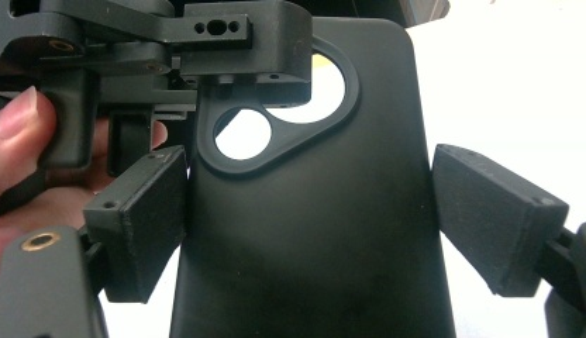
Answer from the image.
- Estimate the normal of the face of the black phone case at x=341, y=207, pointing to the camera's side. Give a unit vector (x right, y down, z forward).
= (0.07, -0.26, -0.96)
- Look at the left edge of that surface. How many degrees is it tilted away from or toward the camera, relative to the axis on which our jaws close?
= toward by 2 degrees
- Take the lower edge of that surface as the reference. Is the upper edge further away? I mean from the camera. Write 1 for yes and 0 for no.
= 1
